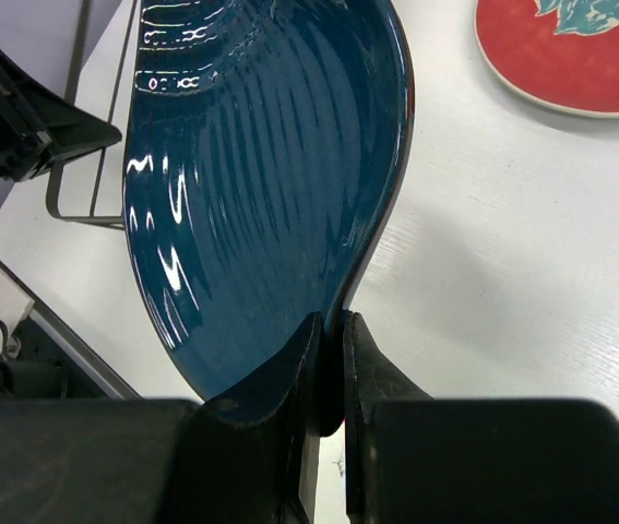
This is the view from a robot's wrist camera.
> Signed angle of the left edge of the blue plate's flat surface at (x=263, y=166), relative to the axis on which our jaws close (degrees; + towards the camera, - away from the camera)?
-23
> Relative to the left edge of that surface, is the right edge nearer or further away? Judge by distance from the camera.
Nearer
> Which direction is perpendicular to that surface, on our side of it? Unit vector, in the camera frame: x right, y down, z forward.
x=-0.49, y=0.06, z=-0.87
